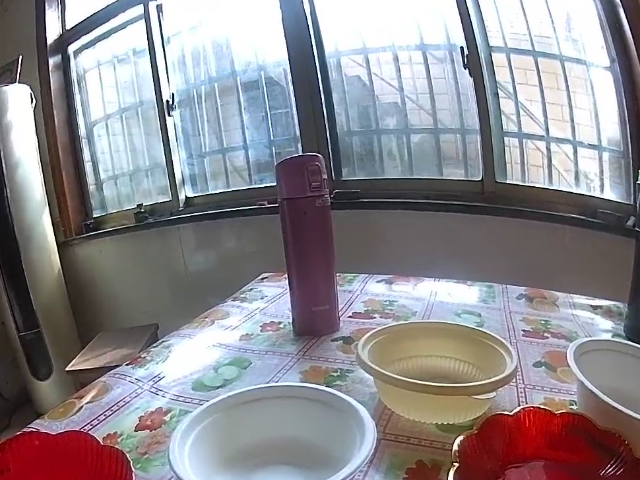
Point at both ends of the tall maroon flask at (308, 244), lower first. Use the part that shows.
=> (318, 335) and (296, 154)
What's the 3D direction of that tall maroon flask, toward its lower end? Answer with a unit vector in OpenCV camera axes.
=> x=0.10, y=0.98, z=0.18
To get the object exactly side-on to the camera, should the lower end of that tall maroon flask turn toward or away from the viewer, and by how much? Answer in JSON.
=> {"turn": "toward", "degrees": 11}
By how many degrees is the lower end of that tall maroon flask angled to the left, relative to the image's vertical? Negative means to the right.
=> -7
